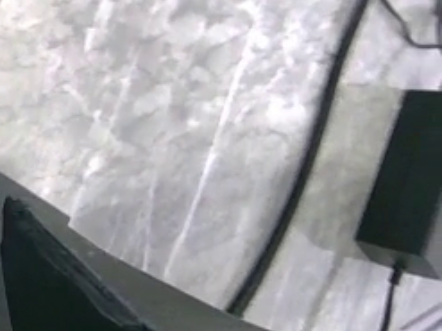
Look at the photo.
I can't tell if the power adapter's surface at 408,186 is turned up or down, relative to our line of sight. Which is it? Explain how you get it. Normal (right, down, forward): [-0.41, -0.32, -0.85]
Result: up
